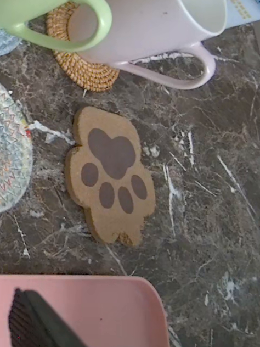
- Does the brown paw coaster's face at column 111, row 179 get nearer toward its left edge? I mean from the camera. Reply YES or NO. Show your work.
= Normal (right, down, forward): x=0.83, y=-0.14, z=-0.54
Result: YES
